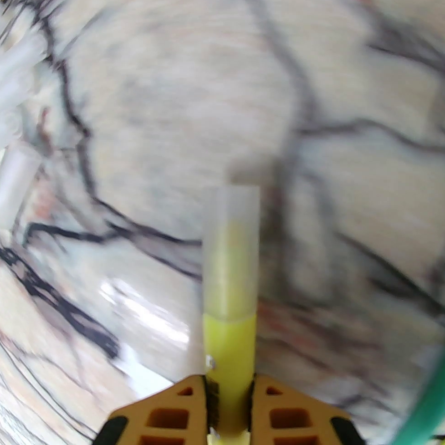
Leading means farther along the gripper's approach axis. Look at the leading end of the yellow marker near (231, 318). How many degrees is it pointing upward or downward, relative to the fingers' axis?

up by 61 degrees

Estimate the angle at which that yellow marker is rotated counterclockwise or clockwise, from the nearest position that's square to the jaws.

CW by 1 degree

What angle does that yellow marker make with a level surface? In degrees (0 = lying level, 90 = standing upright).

5 degrees

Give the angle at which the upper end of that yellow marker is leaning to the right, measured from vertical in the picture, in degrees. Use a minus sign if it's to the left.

0

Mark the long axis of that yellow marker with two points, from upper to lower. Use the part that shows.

(231, 186) and (231, 444)

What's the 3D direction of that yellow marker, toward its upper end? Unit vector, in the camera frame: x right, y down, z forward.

(0.00, -1.00, 0.00)

